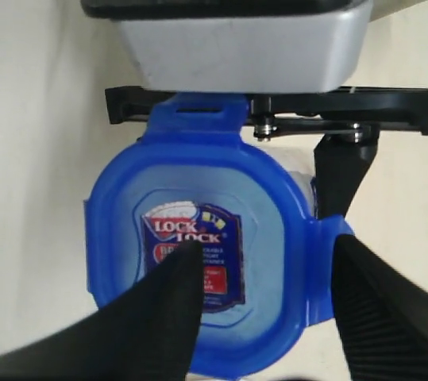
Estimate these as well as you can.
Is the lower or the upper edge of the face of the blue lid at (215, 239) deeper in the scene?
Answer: Lower
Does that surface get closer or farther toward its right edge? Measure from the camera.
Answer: Closer
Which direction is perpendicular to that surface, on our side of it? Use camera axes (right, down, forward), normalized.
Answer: [-0.30, 0.15, -0.94]
